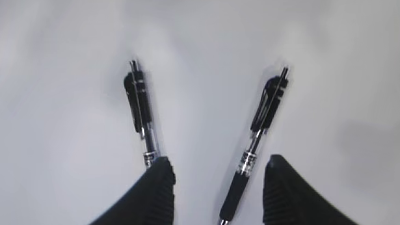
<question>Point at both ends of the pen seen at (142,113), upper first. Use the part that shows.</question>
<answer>(130,60) and (153,166)</answer>
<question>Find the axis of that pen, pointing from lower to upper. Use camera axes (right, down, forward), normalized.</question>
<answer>(-0.21, -0.98, -0.04)</answer>
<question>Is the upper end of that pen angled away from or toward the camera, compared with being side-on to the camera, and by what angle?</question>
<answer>1 deg toward the camera</answer>
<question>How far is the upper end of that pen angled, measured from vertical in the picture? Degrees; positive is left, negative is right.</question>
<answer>12</answer>
